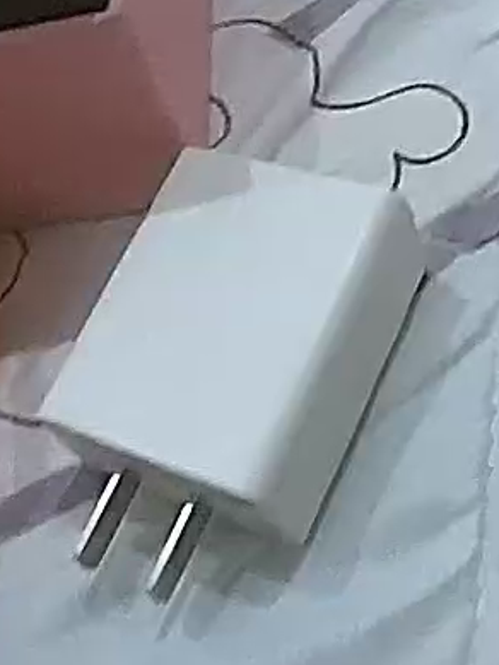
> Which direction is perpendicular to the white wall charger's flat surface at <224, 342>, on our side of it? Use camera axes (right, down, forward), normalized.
x=-0.25, y=-0.47, z=-0.85
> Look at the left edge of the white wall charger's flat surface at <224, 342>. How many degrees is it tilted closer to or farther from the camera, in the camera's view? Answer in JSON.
{"direction": "farther", "degrees": 18}
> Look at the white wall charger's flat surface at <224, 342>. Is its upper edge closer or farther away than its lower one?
farther away
